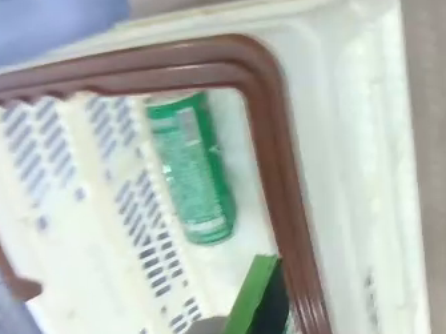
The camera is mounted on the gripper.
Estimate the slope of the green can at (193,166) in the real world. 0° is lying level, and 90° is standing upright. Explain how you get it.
Ends: lower (217,242); upper (173,90)
Axis, upper to lower (right, down, forward): (0.24, 0.90, 0.37)
Up: (-0.49, 0.44, -0.75)
Result: 0 deg

